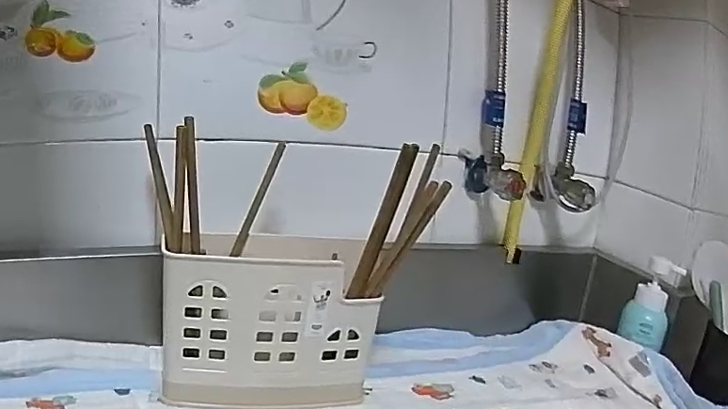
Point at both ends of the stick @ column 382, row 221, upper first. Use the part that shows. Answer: column 411, row 143 and column 351, row 299
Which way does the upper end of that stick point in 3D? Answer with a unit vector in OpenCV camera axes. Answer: (0.34, -0.89, -0.30)
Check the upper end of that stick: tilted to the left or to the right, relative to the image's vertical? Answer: right
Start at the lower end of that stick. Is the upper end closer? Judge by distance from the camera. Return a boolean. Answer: true
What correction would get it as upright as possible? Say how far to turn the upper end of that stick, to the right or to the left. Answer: turn it left by 13 deg
